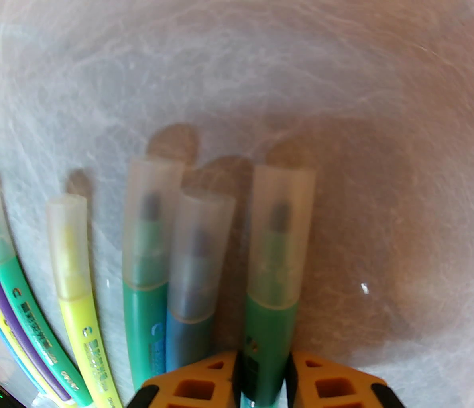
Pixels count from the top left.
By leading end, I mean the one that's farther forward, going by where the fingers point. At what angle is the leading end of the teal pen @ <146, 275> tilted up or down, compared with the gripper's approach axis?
71° up
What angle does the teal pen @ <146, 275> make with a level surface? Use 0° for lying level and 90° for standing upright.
8°
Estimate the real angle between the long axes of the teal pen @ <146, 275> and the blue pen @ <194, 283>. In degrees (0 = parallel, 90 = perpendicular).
3°
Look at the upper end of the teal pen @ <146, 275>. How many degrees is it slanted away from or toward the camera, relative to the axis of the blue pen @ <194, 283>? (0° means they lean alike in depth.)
3° away
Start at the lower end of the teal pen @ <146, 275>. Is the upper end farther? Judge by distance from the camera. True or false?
False
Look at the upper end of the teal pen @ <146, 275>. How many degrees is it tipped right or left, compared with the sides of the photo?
1° right
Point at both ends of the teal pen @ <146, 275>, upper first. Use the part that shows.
<157, 157> and <151, 390>
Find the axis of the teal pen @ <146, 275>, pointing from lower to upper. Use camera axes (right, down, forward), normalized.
[0.15, -0.98, -0.10]
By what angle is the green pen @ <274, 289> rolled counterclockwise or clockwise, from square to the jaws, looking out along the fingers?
5° clockwise
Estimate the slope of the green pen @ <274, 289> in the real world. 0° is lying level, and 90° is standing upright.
4°
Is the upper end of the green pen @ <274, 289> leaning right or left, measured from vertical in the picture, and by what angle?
7° right
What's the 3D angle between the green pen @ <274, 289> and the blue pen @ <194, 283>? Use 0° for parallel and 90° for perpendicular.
8°
